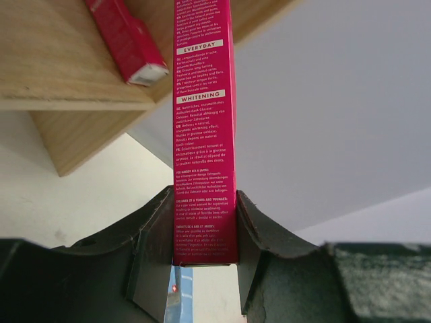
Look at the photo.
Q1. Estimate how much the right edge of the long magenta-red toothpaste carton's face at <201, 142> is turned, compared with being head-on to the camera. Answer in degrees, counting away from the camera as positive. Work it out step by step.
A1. Normal (right, down, forward): [-0.23, -0.22, -0.95]
Result: -17

